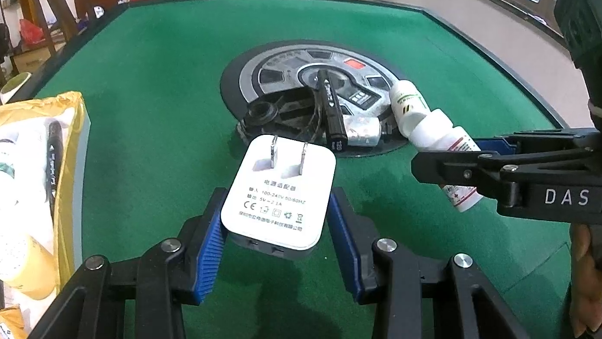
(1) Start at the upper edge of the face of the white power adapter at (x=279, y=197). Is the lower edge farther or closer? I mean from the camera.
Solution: Closer
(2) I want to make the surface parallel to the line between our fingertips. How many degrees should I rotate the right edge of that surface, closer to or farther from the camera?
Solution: Turn it farther from the camera by 2°
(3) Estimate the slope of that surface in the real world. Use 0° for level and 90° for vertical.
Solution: 4°
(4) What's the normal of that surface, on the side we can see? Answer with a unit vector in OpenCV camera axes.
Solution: x=0.05, y=-0.59, z=-0.81
